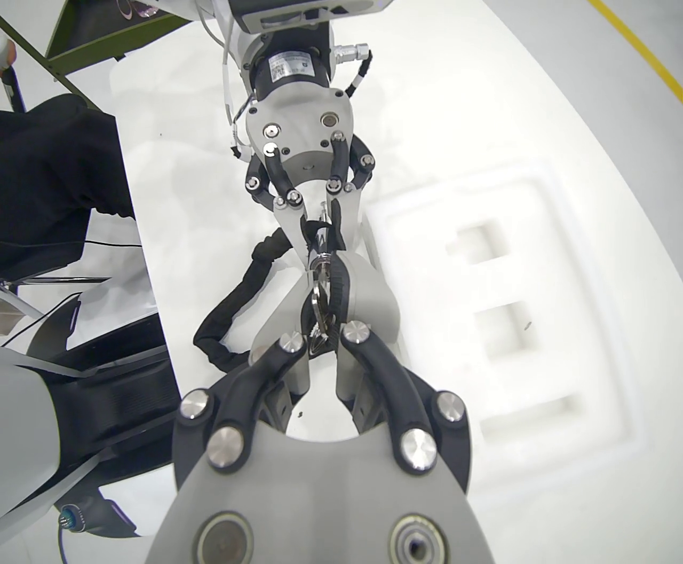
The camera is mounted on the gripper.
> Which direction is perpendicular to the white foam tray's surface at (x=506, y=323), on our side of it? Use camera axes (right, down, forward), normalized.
(-0.08, -0.13, -0.99)
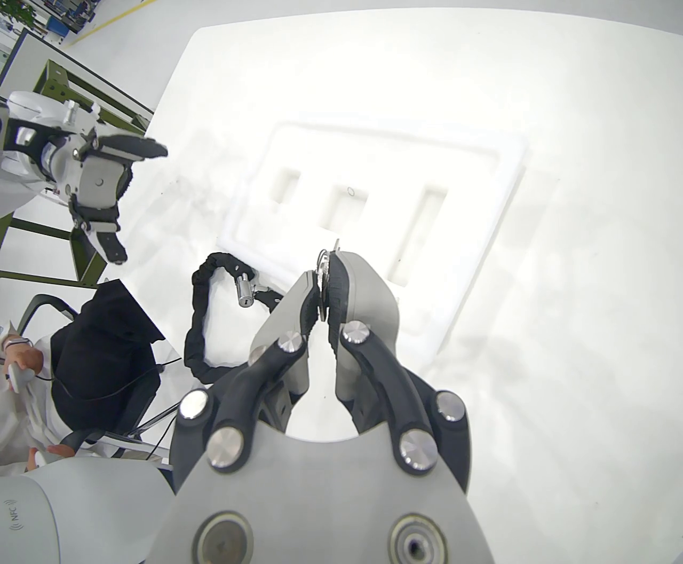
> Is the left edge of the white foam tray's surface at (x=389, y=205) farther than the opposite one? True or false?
True.
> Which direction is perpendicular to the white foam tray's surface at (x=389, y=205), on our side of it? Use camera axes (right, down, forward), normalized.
(-0.43, -0.12, -0.89)
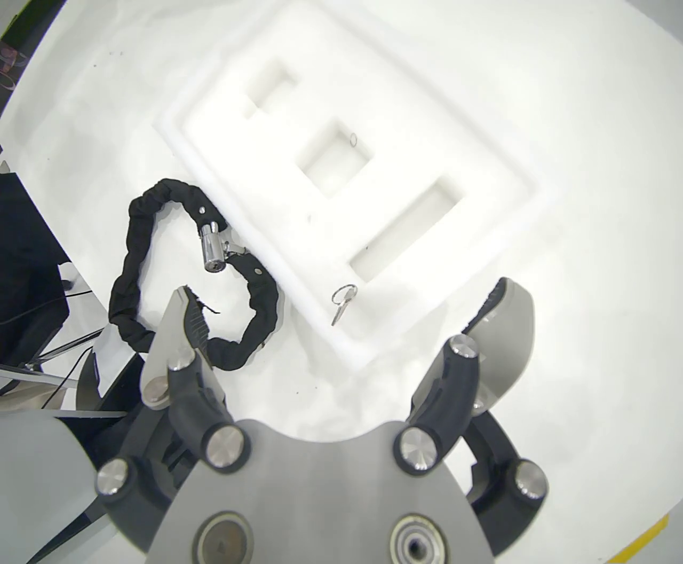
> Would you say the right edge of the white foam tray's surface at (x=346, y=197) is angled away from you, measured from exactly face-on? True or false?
False.
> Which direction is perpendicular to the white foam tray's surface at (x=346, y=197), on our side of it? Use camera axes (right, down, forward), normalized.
(-0.18, 0.04, -0.98)
